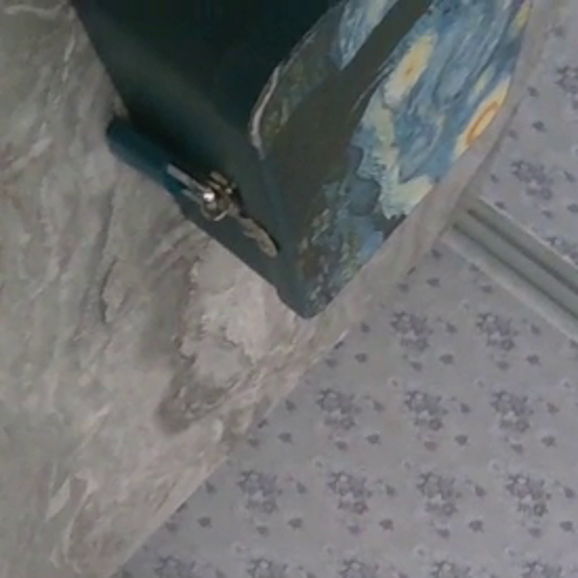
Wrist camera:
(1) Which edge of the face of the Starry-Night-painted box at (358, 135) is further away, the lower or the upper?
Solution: The lower edge.
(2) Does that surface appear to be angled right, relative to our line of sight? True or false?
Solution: True.
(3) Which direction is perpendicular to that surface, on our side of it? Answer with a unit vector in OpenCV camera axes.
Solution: x=0.74, y=0.60, z=-0.30
